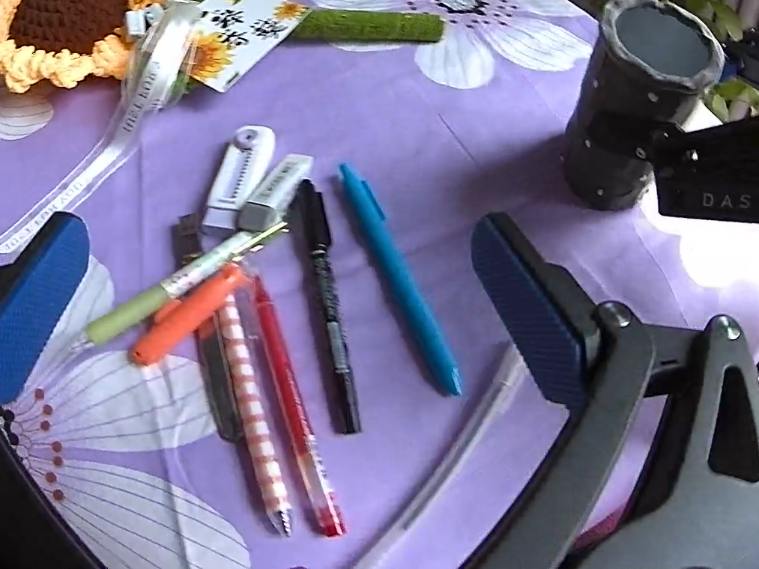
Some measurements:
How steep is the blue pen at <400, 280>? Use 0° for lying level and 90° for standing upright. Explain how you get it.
Ends: upper <343, 163>; lower <456, 396>
Axis, lower to upper (right, down, forward): [-0.38, -0.83, 0.40]
Up: [0.03, -0.46, -0.89]
Result: 1°

